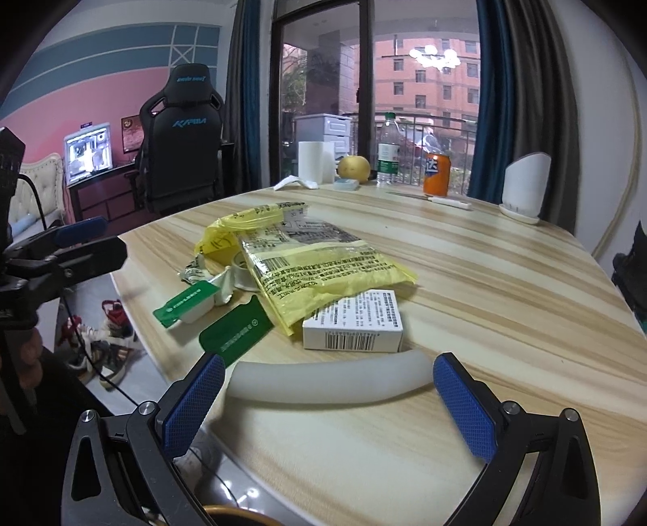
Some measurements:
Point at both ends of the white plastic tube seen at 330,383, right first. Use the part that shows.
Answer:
433,371 and 226,383
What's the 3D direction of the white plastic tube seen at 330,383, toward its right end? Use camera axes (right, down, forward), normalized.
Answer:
(1.00, -0.03, 0.04)
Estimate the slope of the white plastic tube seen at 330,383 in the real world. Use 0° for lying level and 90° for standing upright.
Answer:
1°.
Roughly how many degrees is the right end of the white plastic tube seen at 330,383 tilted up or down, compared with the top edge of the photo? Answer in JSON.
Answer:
{"direction": "up", "degrees": 3}
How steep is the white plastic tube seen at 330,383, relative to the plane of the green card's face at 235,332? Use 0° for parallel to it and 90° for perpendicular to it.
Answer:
47°.
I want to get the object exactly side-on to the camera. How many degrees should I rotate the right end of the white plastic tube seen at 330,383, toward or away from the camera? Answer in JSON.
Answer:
{"turn": "toward", "degrees": 3}
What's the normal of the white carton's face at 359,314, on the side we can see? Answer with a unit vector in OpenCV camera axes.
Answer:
(-0.01, -0.90, -0.44)
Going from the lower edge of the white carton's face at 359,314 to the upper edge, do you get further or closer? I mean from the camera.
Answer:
Further.
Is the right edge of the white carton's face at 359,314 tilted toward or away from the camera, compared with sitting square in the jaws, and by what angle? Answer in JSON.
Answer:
{"direction": "none", "degrees": 0}
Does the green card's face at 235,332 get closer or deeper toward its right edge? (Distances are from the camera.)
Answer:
Deeper.
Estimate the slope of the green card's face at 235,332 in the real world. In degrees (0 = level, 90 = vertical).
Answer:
59°.
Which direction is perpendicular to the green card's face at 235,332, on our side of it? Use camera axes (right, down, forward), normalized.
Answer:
(0.75, -0.26, -0.61)
